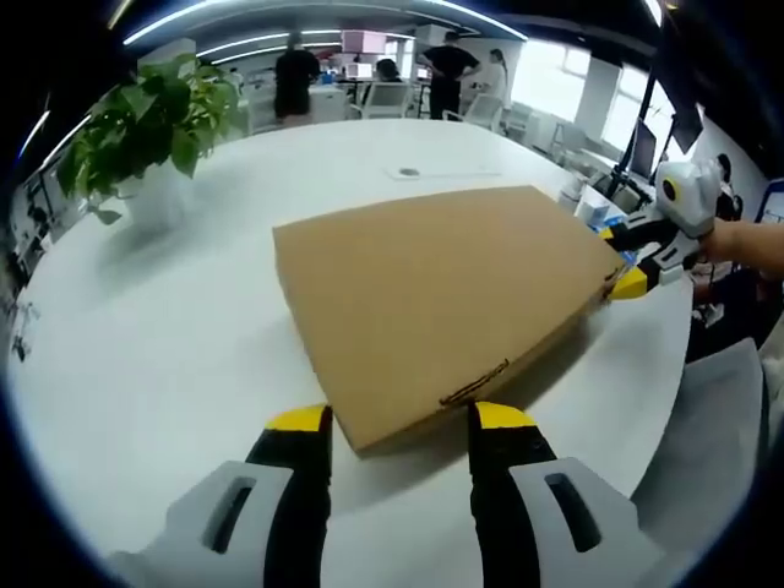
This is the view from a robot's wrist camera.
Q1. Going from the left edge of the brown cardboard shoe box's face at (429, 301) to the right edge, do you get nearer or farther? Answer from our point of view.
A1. Farther

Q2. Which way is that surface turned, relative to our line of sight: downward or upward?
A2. Up

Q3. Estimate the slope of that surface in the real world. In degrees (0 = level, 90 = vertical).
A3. 1 degree

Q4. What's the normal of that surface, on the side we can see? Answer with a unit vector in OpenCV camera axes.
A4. x=0.08, y=-0.65, z=-0.76

